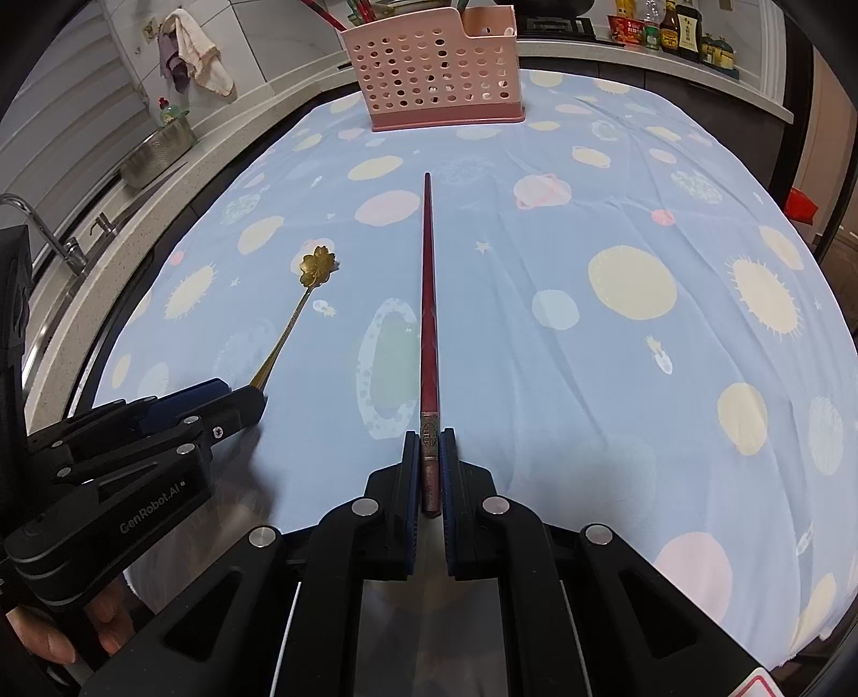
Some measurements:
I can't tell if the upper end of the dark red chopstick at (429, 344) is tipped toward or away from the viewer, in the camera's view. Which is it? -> Away.
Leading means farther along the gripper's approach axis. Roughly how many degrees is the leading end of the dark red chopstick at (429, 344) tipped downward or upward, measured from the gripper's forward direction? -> Up by 42 deg.
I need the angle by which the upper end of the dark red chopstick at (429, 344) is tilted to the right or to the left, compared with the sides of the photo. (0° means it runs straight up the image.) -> Left by 1 deg.
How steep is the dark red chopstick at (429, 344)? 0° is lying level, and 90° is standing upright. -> 2 deg.
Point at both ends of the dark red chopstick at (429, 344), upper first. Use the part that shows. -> (427, 172) and (431, 517)
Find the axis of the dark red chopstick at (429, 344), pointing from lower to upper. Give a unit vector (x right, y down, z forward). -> (-0.01, -0.82, 0.58)
